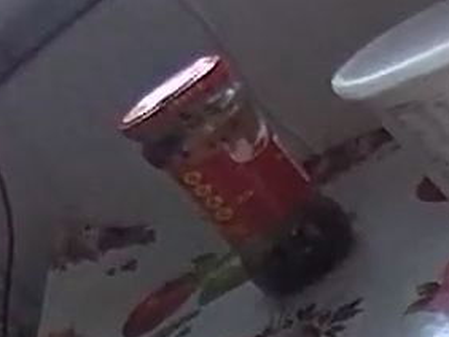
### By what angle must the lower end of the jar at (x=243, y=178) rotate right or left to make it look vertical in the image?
turn it left by 38°

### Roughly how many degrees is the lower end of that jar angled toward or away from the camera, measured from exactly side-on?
away from the camera by 13°

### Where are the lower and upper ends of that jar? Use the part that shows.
(x=318, y=278) and (x=165, y=81)

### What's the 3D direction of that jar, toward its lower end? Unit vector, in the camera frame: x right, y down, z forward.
(0.58, 0.79, 0.21)

